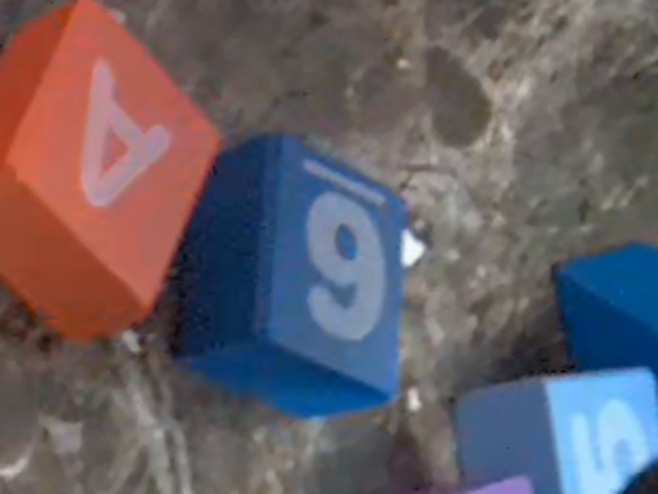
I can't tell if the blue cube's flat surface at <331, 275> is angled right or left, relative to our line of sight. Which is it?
Right

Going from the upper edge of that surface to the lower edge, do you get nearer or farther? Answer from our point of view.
Nearer

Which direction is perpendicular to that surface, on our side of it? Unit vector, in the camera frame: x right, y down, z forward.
[0.76, -0.26, -0.59]

